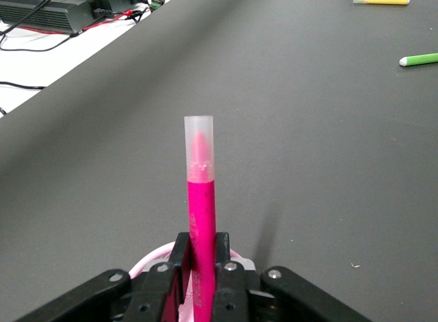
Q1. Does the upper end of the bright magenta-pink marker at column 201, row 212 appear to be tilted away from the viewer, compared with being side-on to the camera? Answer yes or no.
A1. no

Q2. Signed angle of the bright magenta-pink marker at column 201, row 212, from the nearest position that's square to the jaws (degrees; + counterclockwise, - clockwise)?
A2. 0

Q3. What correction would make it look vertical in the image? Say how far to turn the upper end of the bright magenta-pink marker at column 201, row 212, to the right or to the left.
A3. turn it right by 2 degrees

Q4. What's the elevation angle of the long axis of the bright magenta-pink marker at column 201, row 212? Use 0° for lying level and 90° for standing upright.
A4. 47 degrees

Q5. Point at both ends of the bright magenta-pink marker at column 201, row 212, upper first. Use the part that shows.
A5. column 198, row 116 and column 205, row 321

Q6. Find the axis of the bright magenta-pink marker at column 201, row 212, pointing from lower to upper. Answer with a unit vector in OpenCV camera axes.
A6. [-0.02, -1.00, -0.09]

